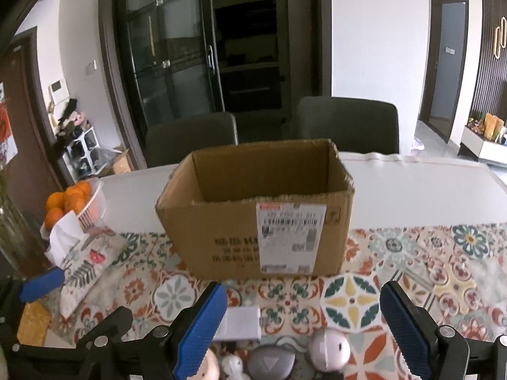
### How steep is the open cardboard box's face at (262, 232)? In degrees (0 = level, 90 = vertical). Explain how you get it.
Normal (right, down, forward): x=-0.10, y=0.59, z=-0.80
Up: x=-0.16, y=-0.80, z=-0.57
Result: 90 degrees

